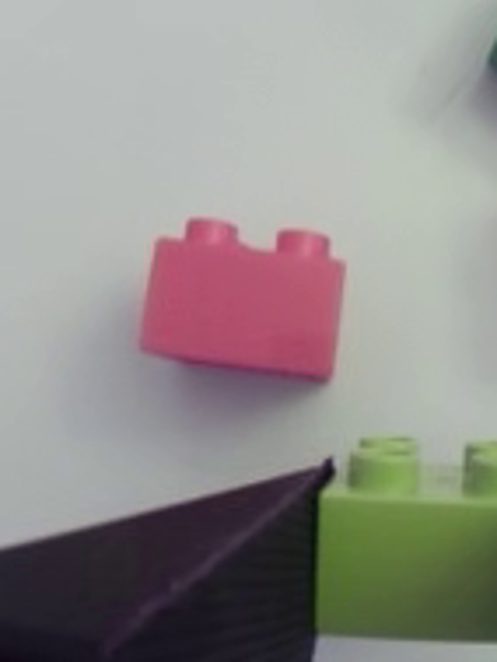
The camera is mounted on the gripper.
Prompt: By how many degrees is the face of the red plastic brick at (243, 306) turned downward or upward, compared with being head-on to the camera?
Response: 8° up

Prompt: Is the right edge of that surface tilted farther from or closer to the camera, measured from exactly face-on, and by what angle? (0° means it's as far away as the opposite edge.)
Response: 7° closer

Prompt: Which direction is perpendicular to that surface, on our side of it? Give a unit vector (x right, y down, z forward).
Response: x=-0.11, y=-0.11, z=-0.99

